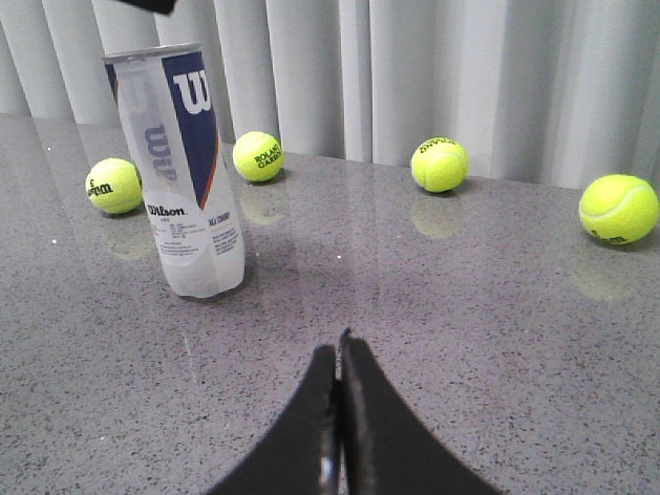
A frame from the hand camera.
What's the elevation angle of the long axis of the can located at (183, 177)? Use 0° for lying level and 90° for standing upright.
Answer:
82°.
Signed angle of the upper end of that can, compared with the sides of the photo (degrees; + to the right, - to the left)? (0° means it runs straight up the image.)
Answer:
-13
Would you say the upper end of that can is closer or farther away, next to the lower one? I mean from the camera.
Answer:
Closer.
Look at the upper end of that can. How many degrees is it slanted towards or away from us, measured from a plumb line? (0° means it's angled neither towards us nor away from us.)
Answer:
7° towards us.
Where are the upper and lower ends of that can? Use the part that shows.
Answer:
(152, 47) and (212, 296)
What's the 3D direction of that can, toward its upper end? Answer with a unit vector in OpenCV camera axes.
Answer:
[-0.04, -0.80, -0.60]
